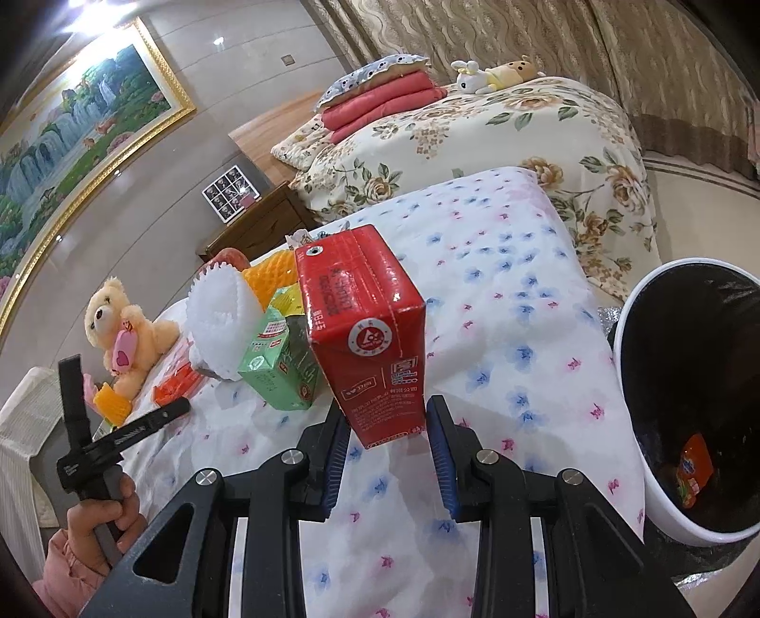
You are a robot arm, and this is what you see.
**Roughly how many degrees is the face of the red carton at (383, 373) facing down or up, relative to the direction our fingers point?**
Down by 30°

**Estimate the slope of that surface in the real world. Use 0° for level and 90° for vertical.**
85°

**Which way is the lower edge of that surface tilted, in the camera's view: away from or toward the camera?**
Away from the camera

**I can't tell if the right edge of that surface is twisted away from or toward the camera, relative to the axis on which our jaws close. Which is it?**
Away from the camera

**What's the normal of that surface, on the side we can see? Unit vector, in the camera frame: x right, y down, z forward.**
(0.26, 0.63, -0.73)

